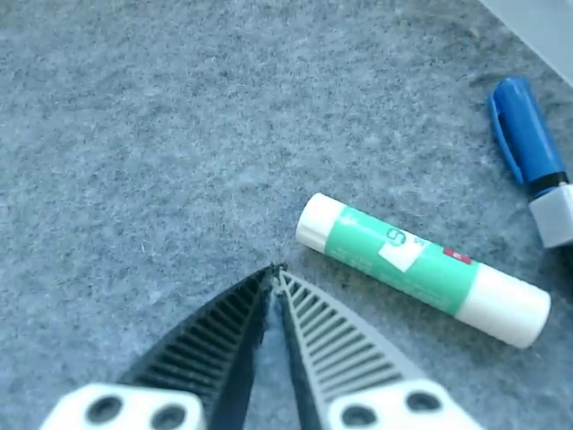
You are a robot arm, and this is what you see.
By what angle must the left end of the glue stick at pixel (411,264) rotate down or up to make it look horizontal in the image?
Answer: Turn it 27 degrees down
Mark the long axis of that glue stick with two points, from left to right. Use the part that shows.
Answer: (303,210) and (541,329)
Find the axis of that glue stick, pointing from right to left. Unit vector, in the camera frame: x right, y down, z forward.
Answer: (-0.85, -0.43, 0.30)
